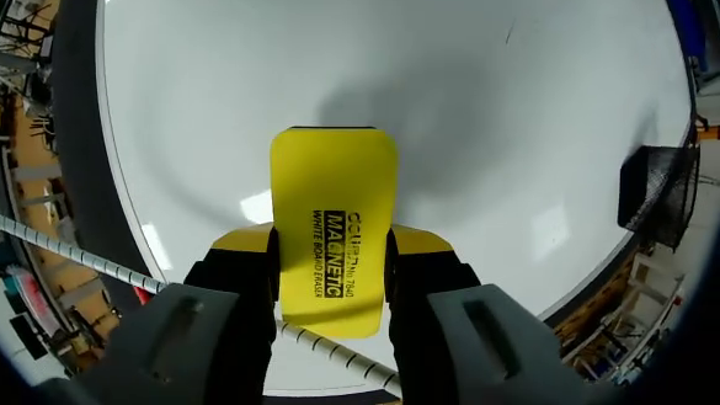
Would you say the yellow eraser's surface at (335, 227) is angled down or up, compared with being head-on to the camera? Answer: Down
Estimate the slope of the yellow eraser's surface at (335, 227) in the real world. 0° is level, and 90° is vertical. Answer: 5°
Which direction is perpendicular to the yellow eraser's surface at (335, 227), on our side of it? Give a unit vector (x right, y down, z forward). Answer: (0.10, 0.32, -0.94)
